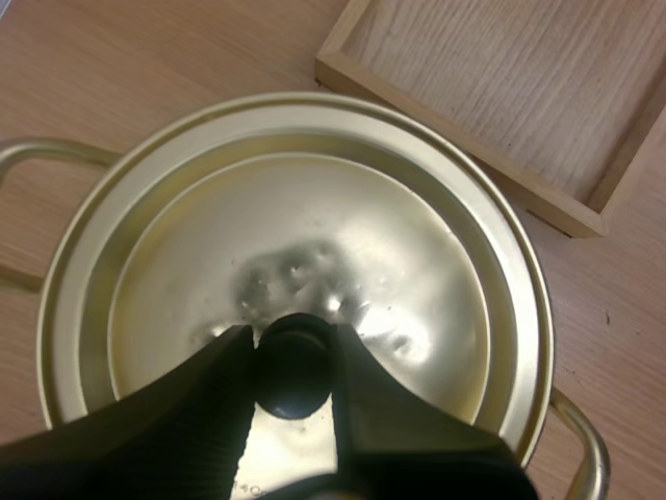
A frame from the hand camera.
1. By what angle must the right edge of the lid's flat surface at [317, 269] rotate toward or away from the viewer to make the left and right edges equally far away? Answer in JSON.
{"turn": "away", "degrees": 2}
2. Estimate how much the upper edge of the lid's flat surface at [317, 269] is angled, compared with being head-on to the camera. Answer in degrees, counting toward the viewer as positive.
5
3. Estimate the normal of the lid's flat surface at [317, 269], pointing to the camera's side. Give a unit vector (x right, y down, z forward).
x=0.00, y=0.03, z=-1.00
